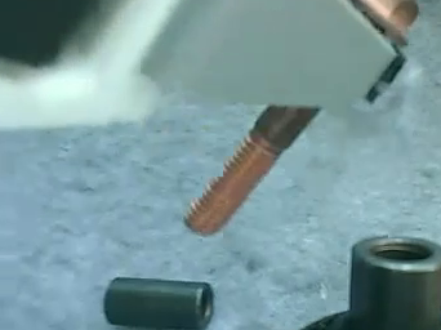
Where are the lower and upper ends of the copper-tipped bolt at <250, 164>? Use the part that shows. <199, 234> and <299, 96>
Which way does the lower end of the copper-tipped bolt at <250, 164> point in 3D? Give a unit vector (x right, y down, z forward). (-0.54, 0.78, 0.32)
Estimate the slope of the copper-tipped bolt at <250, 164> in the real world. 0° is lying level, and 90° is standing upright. 44 degrees
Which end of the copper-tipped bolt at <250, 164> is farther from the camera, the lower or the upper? lower
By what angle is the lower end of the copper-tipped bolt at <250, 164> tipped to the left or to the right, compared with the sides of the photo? 36 degrees left
